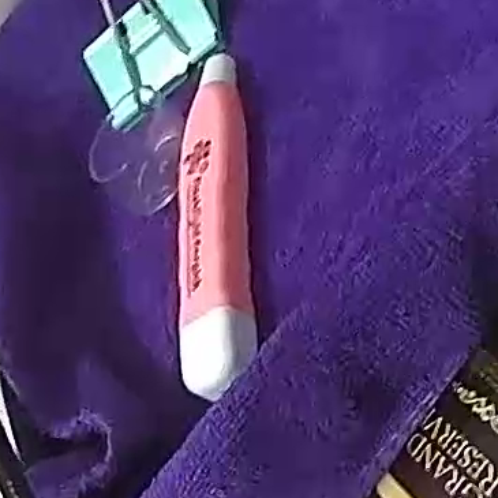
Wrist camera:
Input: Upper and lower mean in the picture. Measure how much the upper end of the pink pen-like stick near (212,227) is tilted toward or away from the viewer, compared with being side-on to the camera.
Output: away from the viewer by 38°
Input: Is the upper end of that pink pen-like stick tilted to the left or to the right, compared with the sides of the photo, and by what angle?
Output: to the left by 1°
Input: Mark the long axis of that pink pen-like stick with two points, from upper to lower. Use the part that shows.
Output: (219,53) and (223,400)
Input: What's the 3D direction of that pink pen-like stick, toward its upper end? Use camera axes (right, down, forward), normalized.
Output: (-0.05, -0.82, 0.58)
